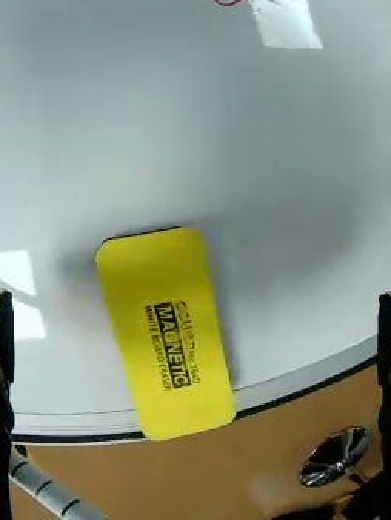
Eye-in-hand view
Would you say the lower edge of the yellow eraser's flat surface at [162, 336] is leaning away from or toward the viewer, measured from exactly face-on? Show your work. Normal (right, down, forward): (0.22, 0.09, -0.97)
Result: away from the viewer
